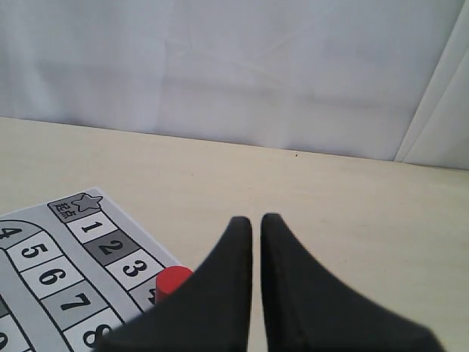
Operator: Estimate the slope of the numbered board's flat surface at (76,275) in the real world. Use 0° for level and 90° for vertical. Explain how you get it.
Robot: Normal (right, down, forward): x=0.11, y=-0.87, z=-0.48
Up: x=0.11, y=-0.87, z=-0.48
Result: 0 degrees
